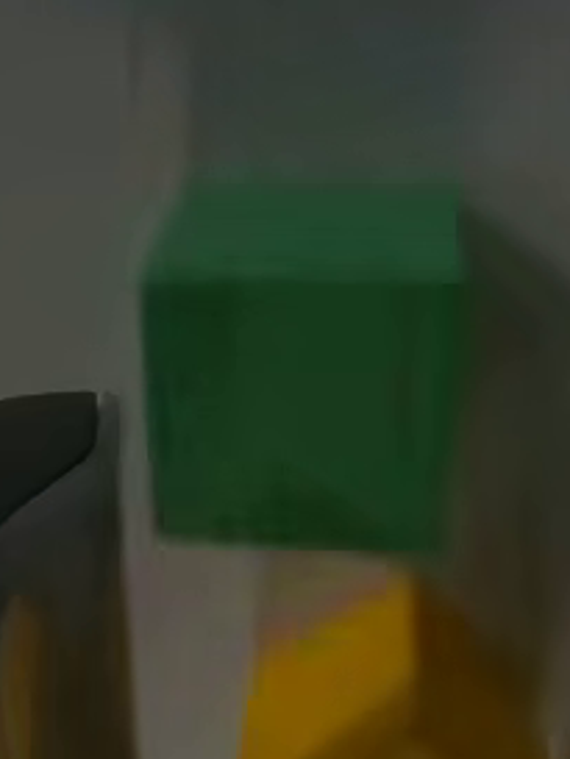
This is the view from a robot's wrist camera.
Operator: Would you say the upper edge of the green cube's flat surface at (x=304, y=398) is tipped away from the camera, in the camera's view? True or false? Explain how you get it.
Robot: Normal (right, down, forward): [-0.04, 0.24, -0.97]
Result: False.
